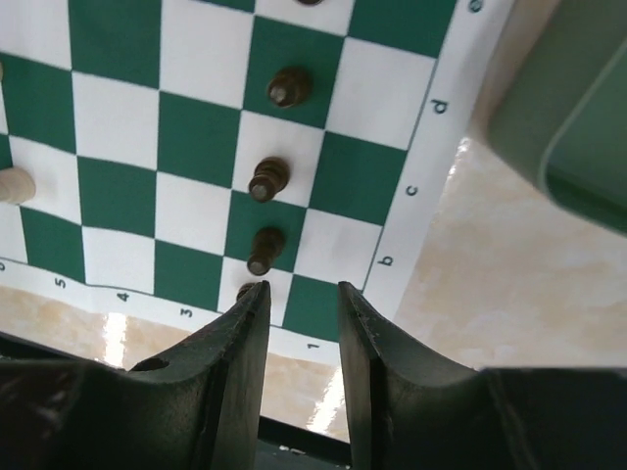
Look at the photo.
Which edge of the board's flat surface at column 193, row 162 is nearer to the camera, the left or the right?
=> right
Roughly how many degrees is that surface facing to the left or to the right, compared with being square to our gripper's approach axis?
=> 7 deg left
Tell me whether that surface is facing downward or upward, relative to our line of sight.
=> down
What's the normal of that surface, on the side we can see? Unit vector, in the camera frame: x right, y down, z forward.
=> x=-0.10, y=0.43, z=-0.90
